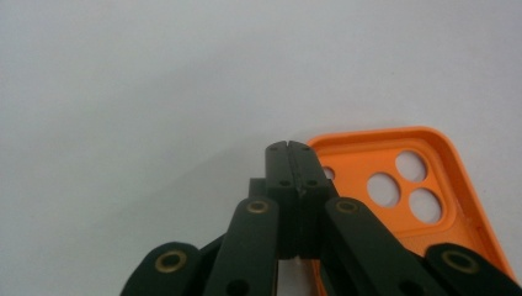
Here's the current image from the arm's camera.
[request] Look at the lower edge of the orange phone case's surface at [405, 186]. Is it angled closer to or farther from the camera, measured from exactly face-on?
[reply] Closer
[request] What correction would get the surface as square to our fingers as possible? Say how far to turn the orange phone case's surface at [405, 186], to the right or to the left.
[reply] Turn it left by 5°
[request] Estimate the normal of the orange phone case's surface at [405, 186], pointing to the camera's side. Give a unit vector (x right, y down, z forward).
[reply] [0.06, -0.42, -0.91]
